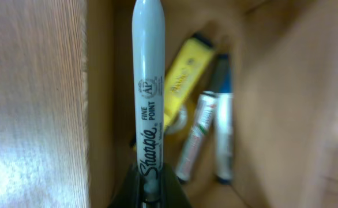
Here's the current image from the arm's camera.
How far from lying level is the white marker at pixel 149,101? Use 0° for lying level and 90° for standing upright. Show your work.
Ends: upper 149,0; lower 150,201
Axis, lower to upper (right, down, forward): [0.02, -0.96, -0.28]
Up: [0.17, 0.18, -0.97]
Result: 6 degrees.

